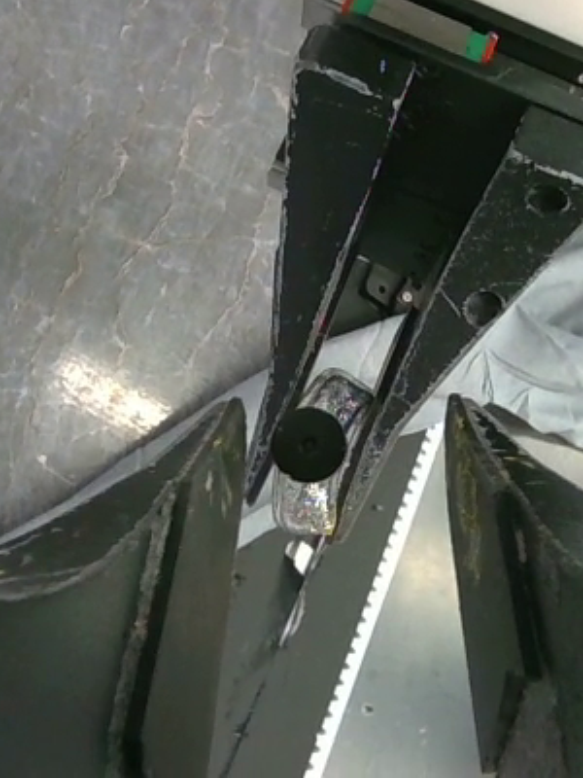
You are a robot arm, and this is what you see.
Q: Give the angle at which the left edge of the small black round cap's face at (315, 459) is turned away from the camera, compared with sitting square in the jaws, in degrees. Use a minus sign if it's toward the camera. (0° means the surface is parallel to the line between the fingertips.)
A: 0
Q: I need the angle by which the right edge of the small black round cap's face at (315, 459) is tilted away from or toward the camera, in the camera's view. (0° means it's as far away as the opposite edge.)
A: 3° toward the camera
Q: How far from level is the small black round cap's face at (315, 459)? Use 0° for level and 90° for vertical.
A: 32°
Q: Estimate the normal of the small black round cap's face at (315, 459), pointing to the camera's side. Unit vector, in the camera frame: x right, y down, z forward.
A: x=-0.09, y=-0.02, z=-1.00
